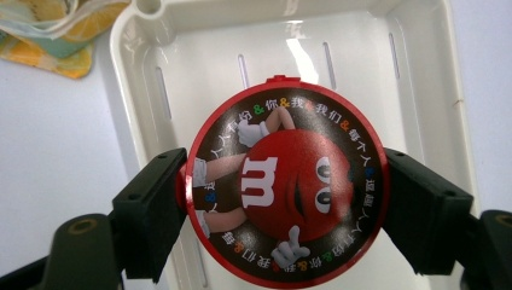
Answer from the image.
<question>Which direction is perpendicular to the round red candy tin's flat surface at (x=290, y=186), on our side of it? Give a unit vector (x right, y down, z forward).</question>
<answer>(0.01, 0.03, -1.00)</answer>
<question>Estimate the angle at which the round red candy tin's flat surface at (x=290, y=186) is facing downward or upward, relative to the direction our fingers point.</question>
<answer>16° up</answer>
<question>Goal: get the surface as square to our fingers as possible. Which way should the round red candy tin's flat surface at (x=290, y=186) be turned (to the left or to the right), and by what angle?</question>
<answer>0°</answer>
